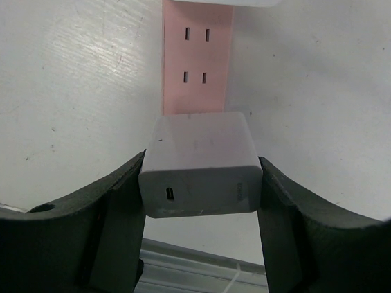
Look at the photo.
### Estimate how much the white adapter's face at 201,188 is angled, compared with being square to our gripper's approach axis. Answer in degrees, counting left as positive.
-5

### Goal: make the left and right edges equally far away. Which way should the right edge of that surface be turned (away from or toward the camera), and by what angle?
Turn it 2° toward the camera

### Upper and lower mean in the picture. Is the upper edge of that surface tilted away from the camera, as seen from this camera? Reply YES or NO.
NO

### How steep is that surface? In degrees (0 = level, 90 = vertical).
3°

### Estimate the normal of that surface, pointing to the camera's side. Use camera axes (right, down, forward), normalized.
(0.00, 0.48, -0.88)

